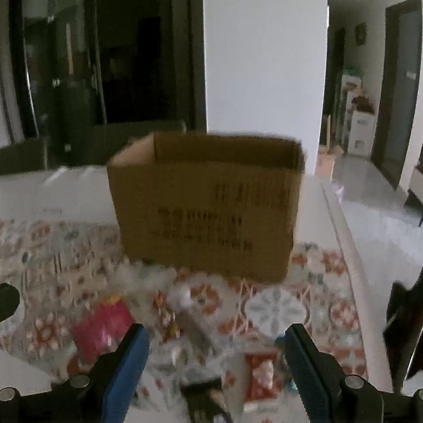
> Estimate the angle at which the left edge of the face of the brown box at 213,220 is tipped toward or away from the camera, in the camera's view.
away by 17 degrees
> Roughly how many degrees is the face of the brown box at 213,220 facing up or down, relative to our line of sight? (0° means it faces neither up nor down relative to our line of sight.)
down by 34 degrees
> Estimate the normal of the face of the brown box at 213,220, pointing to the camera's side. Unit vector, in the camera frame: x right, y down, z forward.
x=-0.26, y=0.51, z=-0.82
